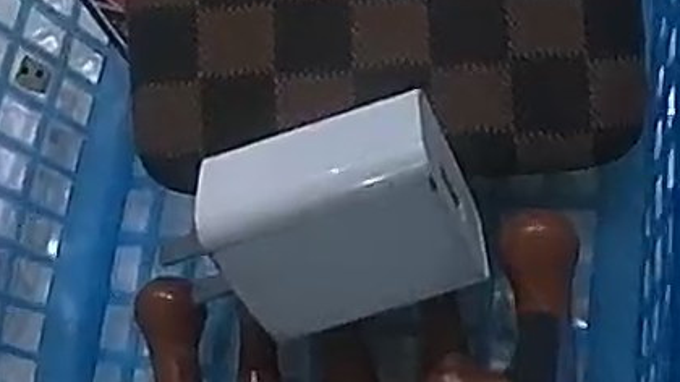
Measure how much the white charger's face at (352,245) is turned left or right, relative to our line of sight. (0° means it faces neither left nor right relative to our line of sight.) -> right by 2 deg
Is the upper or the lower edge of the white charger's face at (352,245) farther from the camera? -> the lower edge
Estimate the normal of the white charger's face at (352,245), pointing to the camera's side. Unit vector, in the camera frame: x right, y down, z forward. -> x=0.01, y=0.64, z=-0.77
